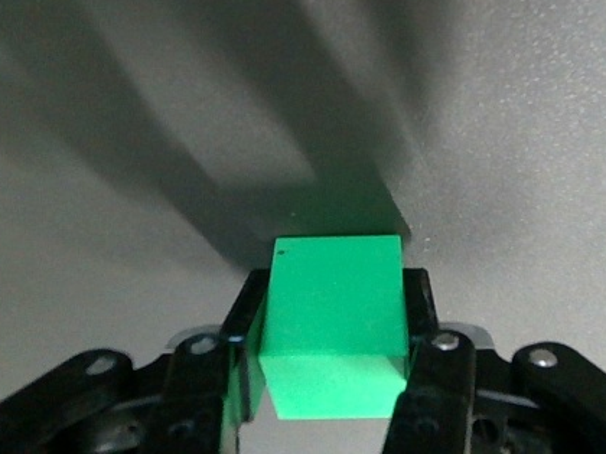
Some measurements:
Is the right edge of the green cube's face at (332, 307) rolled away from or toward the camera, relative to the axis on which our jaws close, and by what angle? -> 0 deg.
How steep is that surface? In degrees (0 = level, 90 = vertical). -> 87 deg.
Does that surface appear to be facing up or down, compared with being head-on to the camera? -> Up.
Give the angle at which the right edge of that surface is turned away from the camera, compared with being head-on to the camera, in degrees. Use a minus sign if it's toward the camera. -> -5
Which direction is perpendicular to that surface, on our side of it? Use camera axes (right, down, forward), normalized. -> [-0.11, -0.60, -0.79]
